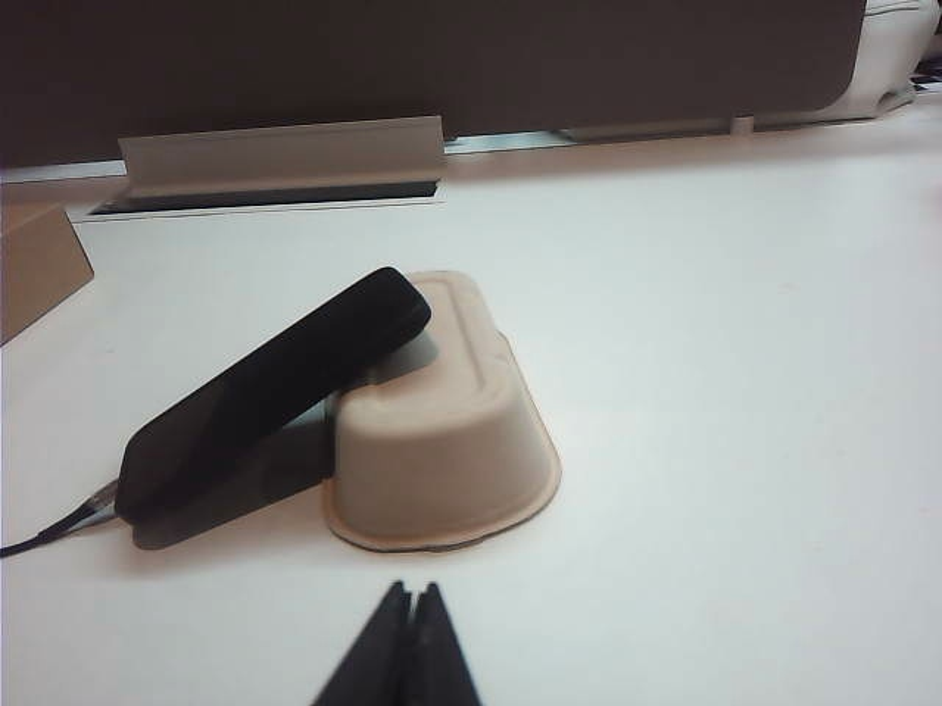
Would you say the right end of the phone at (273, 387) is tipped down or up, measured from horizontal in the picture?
up

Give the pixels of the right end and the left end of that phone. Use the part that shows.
(413, 285) and (110, 505)

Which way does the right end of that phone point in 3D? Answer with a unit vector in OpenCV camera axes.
[0.80, -0.60, 0.09]

